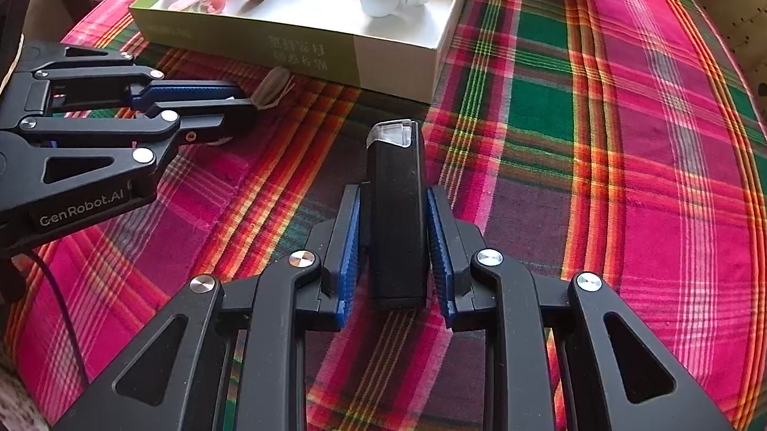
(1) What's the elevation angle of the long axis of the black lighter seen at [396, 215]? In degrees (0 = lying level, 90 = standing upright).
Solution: 5 deg
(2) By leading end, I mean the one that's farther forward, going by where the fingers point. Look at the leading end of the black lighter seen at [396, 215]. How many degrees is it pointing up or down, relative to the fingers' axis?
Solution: up by 41 deg
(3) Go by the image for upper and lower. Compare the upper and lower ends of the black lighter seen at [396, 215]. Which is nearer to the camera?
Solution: lower
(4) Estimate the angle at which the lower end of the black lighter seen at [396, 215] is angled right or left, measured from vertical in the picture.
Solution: right by 1 deg
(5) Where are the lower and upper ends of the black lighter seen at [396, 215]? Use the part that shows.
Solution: [398, 309] and [394, 120]
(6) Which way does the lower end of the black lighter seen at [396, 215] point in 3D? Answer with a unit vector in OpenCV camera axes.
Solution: x=0.01, y=0.96, z=-0.28
